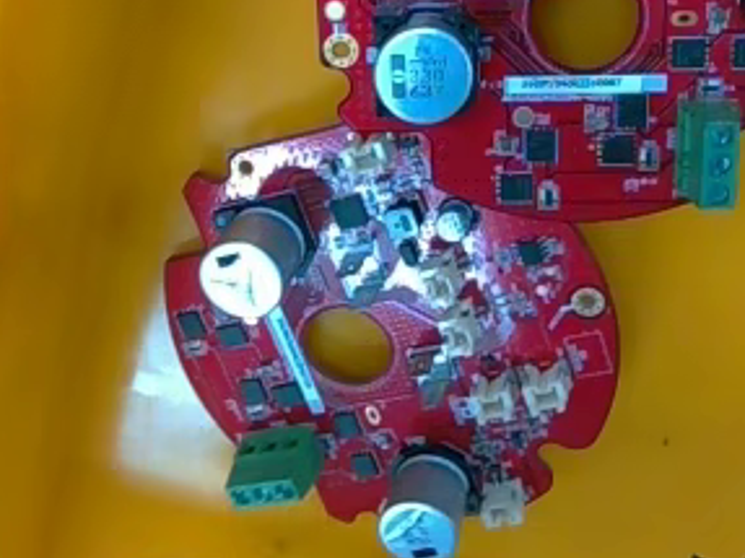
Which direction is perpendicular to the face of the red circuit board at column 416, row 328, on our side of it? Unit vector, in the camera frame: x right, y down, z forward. (-0.23, 0.50, -0.83)
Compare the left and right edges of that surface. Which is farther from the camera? The left edge.
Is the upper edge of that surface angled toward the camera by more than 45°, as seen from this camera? No.
